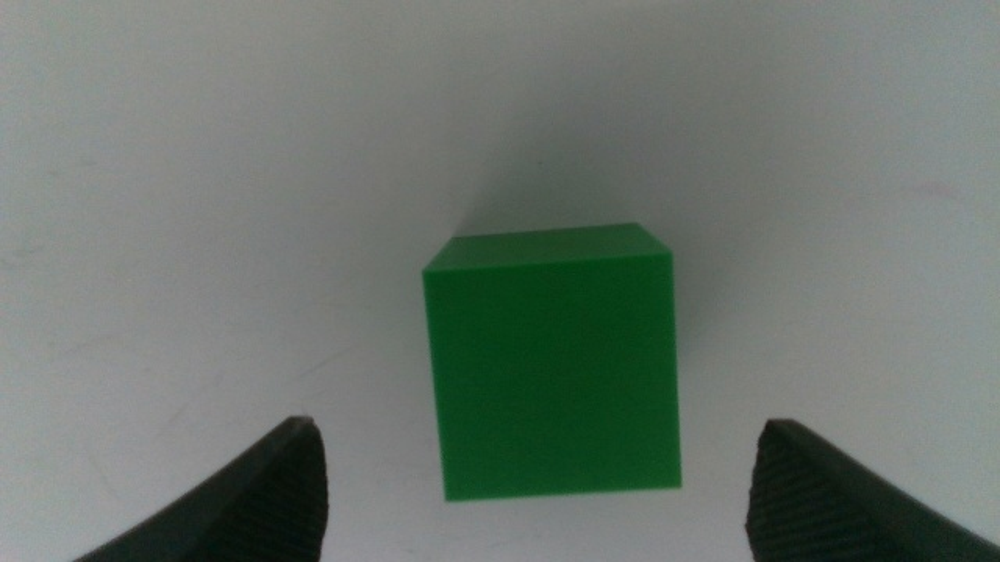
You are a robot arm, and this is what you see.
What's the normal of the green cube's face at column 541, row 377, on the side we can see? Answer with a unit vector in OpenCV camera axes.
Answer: [-0.08, 0.16, -0.98]
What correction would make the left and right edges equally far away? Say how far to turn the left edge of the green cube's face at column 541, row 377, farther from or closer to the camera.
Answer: Turn it closer to the camera by 1°.
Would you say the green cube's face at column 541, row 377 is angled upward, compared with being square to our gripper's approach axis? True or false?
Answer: True.
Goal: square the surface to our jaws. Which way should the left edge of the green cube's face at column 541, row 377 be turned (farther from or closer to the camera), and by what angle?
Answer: Turn it closer to the camera by 4°.
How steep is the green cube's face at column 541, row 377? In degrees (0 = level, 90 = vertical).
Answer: 4°.
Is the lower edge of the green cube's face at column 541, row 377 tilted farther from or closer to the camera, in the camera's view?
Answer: Farther.
